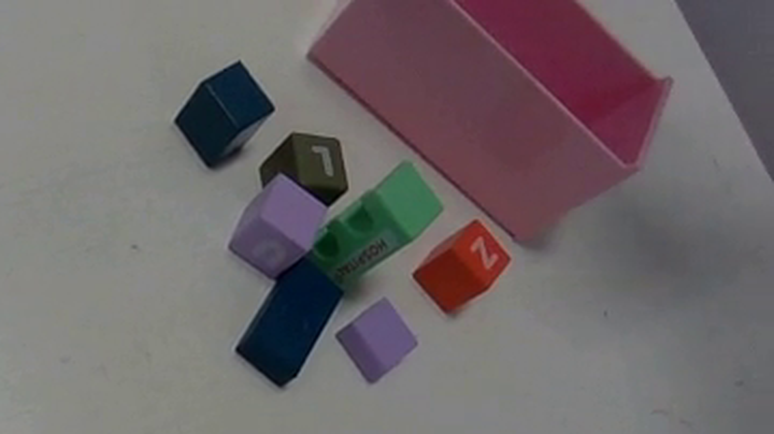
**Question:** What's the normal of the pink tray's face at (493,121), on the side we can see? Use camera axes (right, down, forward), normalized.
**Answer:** (-0.31, 0.63, -0.71)

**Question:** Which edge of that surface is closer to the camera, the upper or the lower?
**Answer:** Upper.

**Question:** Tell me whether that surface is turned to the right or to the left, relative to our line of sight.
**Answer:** Left.

